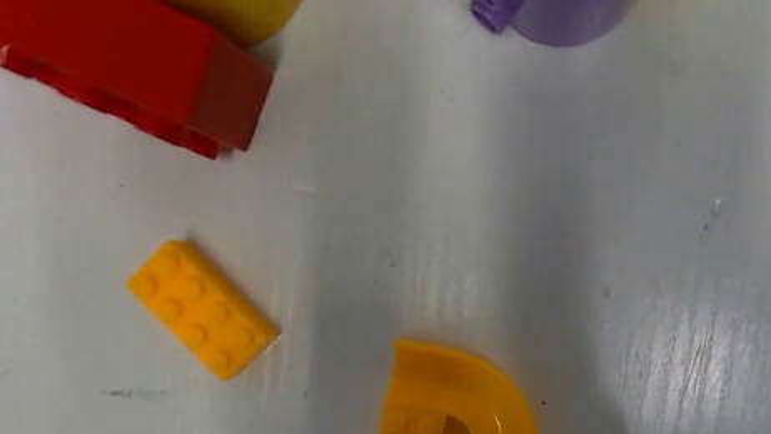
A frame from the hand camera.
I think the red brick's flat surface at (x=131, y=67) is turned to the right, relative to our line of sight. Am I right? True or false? False.
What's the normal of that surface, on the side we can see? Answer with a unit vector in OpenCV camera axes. x=-0.19, y=-0.03, z=-0.98
